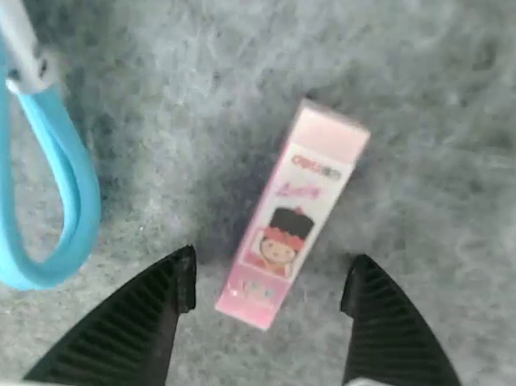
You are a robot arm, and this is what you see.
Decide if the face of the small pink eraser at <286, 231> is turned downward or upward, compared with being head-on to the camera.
down
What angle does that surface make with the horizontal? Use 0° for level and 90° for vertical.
4°
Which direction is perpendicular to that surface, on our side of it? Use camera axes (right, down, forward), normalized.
x=-0.03, y=0.38, z=-0.93
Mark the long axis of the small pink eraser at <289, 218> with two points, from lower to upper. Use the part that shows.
<239, 321> and <341, 114>
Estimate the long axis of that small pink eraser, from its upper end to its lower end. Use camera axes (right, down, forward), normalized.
x=-0.38, y=0.85, z=0.36
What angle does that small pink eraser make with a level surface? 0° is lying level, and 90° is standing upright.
2°
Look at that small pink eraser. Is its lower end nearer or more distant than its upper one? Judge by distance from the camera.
more distant
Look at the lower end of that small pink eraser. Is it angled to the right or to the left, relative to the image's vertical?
left
